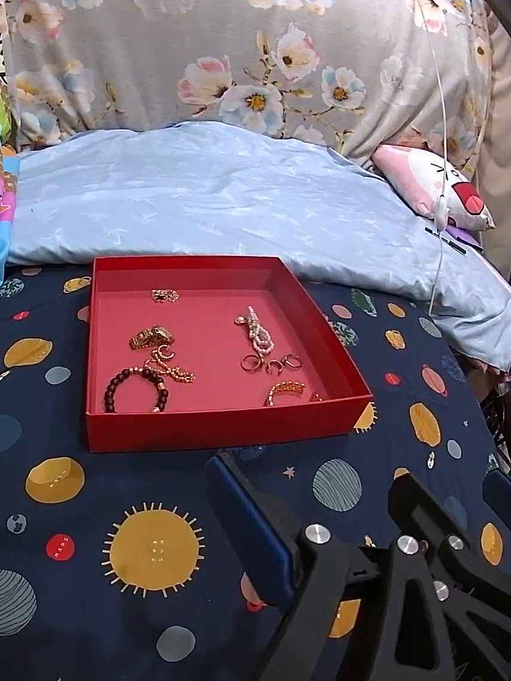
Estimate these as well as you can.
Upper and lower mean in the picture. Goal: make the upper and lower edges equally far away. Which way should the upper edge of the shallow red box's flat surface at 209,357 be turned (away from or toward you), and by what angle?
turn it 48° toward me

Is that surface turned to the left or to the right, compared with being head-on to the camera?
to the right

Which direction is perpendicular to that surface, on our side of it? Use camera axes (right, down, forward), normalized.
[0.23, -0.77, -0.60]

